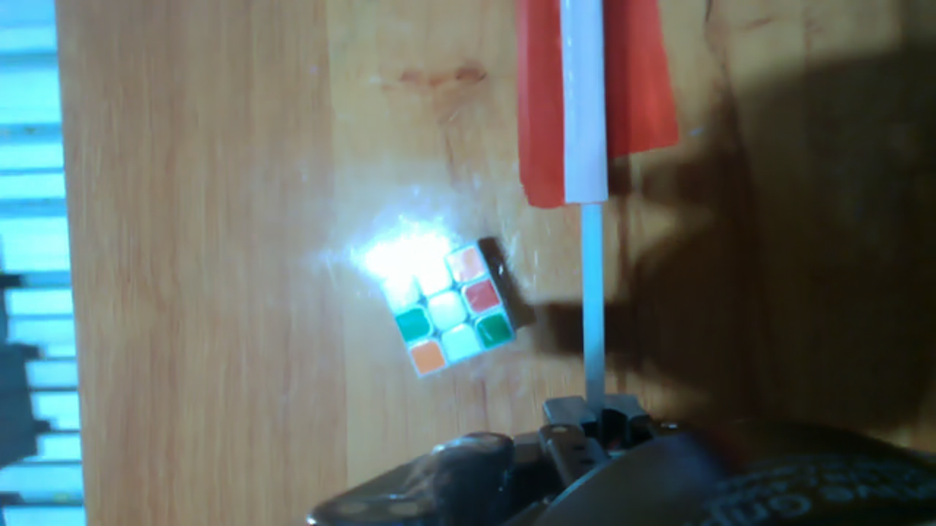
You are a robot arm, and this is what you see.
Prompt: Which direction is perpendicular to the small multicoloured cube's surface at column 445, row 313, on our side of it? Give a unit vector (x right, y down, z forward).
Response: [-0.05, 0.04, -1.00]

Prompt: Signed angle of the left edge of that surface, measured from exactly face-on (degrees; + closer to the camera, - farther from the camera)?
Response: -5

